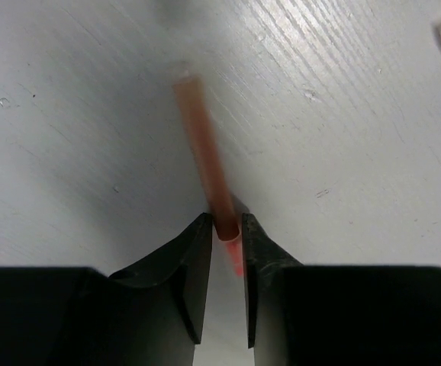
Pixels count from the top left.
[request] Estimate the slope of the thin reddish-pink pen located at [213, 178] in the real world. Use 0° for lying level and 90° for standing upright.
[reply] 0°
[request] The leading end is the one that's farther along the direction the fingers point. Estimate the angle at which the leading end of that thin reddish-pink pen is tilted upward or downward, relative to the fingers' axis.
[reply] 67° up
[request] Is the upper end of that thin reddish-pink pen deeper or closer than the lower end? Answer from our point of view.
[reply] closer
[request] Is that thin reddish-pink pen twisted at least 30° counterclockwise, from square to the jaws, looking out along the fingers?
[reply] nope
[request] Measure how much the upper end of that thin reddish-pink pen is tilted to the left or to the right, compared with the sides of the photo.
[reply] 16° left
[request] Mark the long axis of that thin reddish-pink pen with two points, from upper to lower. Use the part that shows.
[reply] [184, 78] and [241, 275]
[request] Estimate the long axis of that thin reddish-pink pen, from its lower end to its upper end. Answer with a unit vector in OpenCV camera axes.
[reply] (-0.24, -0.87, -0.44)
